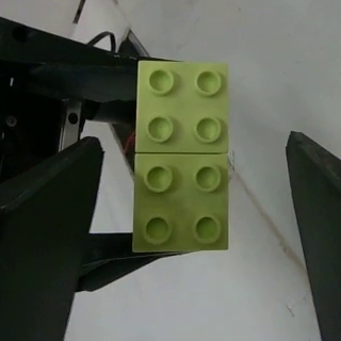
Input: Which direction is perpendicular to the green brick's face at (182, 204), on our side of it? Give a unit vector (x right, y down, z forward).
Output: x=-0.01, y=0.00, z=-1.00
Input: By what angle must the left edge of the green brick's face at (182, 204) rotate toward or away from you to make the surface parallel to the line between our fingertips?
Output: Turn it 5 degrees away from me.
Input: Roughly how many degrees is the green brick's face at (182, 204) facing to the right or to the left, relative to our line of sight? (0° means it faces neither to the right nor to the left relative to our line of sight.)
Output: 1 degree right.
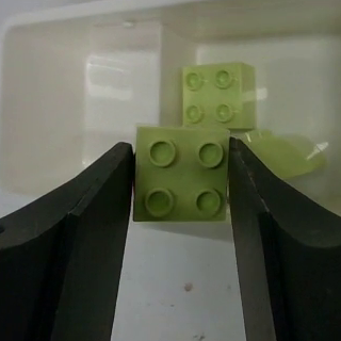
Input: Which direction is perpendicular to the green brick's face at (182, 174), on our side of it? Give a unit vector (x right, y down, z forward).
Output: x=0.00, y=0.13, z=-0.99
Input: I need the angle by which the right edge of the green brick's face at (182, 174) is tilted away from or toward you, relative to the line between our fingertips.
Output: 4 degrees away.
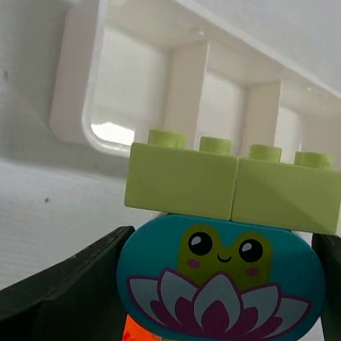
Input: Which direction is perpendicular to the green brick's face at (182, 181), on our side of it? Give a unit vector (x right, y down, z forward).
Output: x=-0.19, y=0.04, z=-0.98
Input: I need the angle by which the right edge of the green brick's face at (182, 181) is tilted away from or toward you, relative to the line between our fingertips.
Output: 1 degree toward.
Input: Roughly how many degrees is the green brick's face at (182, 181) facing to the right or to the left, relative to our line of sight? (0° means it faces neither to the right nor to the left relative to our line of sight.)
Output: 10 degrees left.
